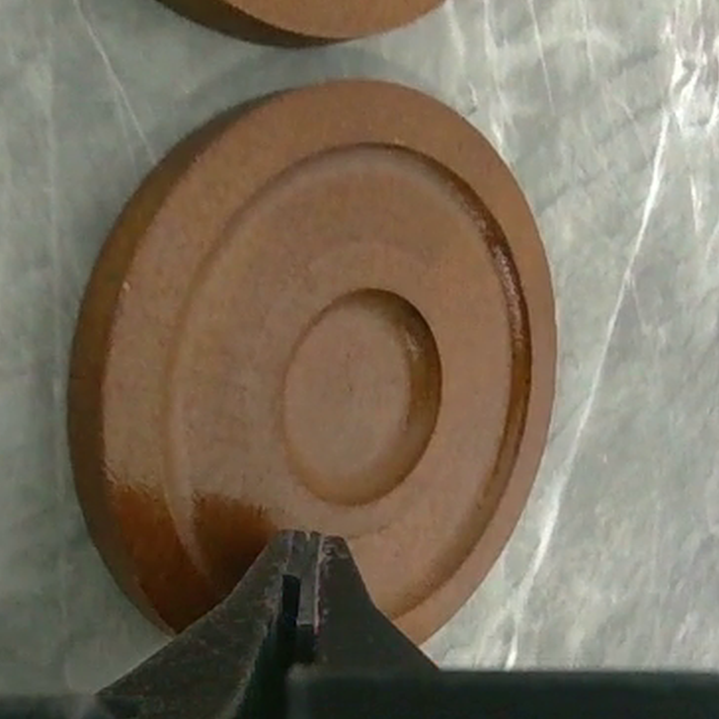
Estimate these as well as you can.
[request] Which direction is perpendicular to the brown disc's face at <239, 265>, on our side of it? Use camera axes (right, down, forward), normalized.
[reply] [0.66, 0.13, -0.74]
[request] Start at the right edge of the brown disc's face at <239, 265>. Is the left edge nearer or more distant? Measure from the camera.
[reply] nearer
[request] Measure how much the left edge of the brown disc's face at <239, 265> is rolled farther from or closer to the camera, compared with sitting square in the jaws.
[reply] closer to the camera by 41 degrees
